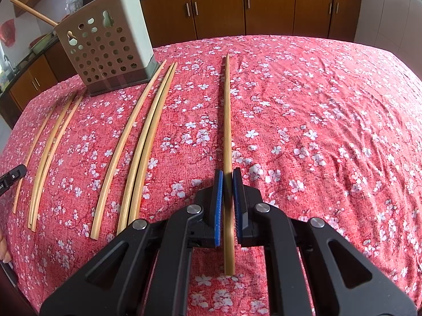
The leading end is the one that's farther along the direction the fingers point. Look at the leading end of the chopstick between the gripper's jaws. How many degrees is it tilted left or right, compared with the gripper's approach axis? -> 1° left
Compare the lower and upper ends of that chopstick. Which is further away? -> the upper end
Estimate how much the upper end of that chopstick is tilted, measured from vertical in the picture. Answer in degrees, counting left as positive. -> 1
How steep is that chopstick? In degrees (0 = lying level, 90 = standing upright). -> 2°
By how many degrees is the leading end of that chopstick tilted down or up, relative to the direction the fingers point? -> 34° up
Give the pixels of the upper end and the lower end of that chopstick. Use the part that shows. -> x=226, y=53 and x=229, y=275
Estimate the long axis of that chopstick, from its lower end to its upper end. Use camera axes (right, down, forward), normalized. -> (0.05, -0.84, 0.54)
